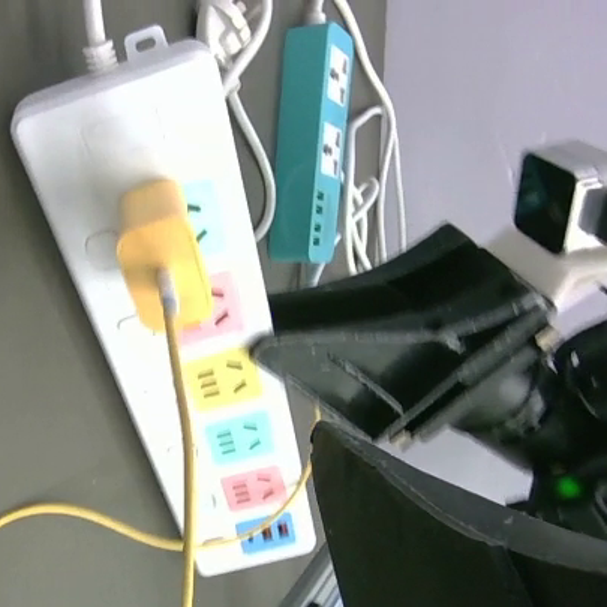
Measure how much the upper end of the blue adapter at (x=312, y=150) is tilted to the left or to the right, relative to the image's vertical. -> 3° to the right
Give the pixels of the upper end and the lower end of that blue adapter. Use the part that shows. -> (x=318, y=23) and (x=306, y=262)
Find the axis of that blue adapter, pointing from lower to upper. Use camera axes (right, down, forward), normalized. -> x=0.04, y=-0.99, z=-0.11
